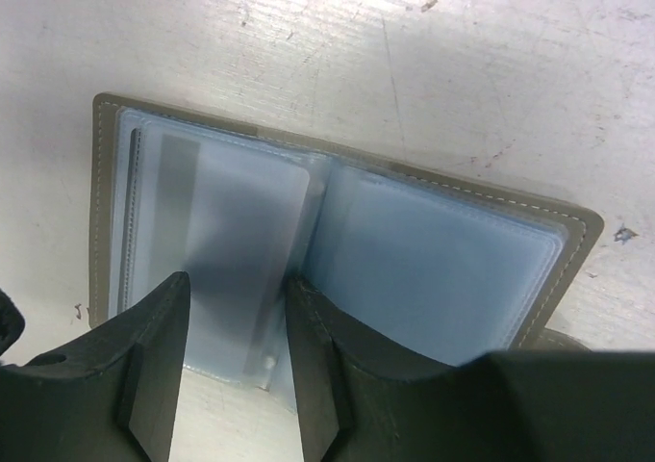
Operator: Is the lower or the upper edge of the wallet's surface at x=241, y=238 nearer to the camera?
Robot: upper
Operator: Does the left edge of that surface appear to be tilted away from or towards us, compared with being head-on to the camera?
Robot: away
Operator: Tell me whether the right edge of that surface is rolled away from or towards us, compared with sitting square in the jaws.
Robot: towards
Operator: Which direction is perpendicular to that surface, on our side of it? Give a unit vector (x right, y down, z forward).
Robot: (-0.18, 0.36, -0.92)
